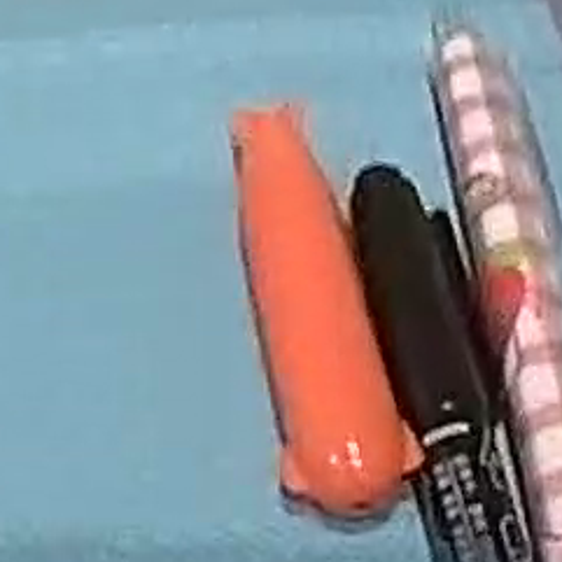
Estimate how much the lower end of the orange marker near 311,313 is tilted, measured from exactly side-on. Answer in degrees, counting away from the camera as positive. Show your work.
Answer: Ends: lower 364,521; upper 262,104
Axis, upper to lower (right, down, forward): x=0.17, y=0.73, z=-0.66
Result: -41
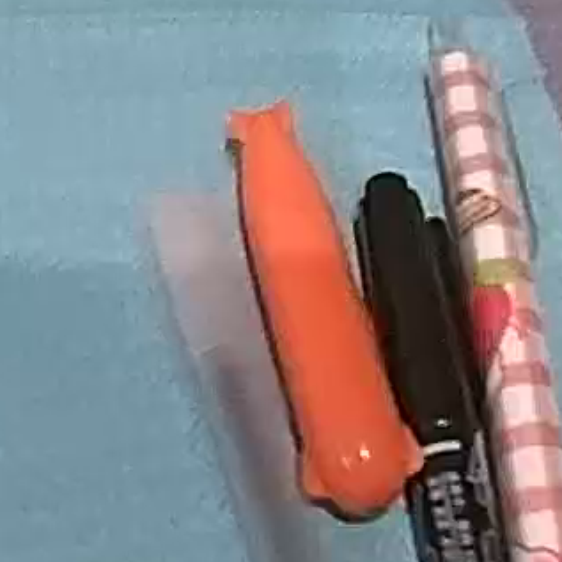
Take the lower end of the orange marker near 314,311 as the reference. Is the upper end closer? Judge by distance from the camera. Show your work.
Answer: Ends: upper 253,107; lower 375,515
Axis, lower to upper (right, down, forward): x=-0.24, y=-0.84, z=0.49
Result: no
